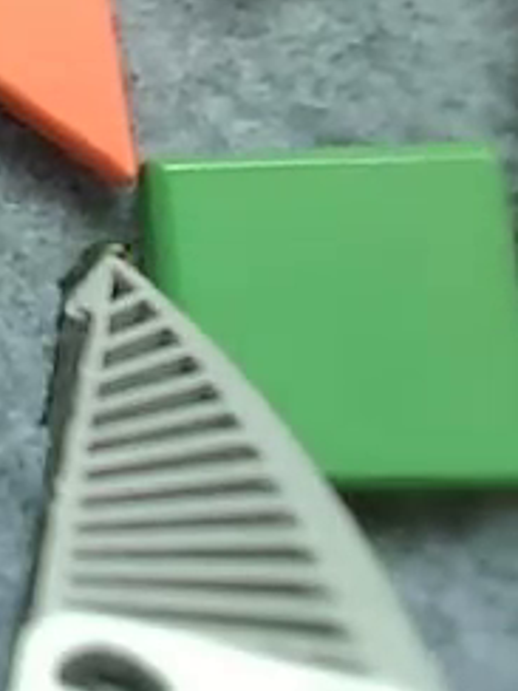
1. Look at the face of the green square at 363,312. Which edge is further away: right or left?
The right edge
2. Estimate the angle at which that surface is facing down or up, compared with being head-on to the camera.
Up by 4 deg
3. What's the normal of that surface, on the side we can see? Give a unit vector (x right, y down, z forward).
(0.27, -0.03, -0.96)
